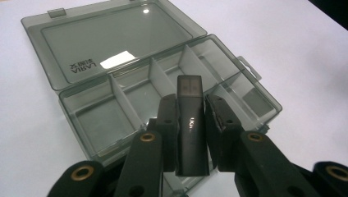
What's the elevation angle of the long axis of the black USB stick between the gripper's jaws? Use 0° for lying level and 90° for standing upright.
6°
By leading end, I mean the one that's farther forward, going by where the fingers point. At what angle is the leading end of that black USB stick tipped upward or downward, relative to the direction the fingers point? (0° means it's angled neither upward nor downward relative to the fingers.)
up by 38°
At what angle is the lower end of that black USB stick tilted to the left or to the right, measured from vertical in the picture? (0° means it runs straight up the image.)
right by 3°
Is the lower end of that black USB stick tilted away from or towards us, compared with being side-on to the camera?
towards
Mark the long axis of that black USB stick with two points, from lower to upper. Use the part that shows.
193,176 and 188,75
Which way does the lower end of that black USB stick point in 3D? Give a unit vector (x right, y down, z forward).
[-0.01, 0.83, -0.56]
